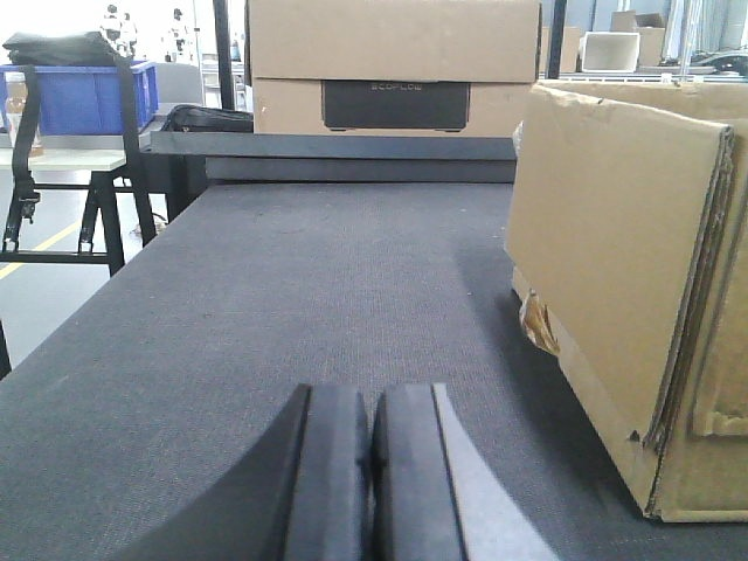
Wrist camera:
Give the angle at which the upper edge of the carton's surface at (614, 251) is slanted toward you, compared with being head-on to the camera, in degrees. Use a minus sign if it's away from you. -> -3
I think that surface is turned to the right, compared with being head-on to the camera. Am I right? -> nope
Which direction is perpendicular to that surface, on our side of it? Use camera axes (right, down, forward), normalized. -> [-1.00, -0.02, -0.01]
